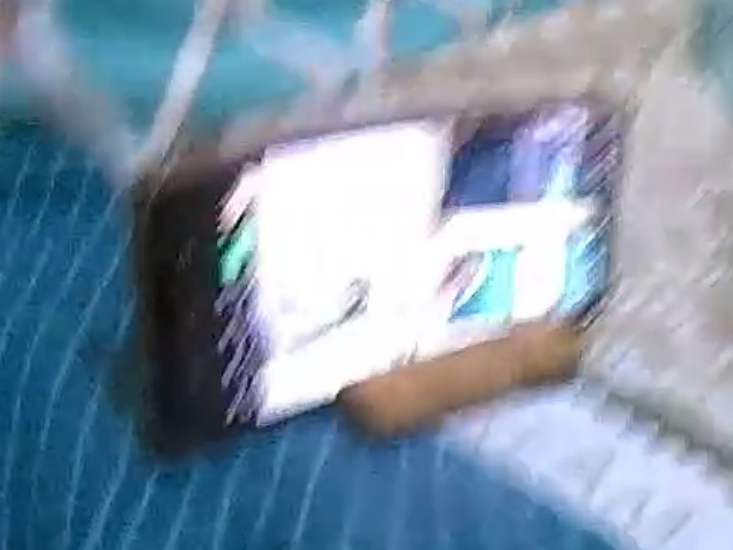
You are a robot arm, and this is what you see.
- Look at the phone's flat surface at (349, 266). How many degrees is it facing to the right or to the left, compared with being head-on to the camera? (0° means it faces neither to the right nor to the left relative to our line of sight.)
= to the right by 33°
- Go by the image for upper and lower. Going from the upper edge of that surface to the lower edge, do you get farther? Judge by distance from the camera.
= yes
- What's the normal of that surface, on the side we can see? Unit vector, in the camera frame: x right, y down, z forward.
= x=0.55, y=0.13, z=-0.82
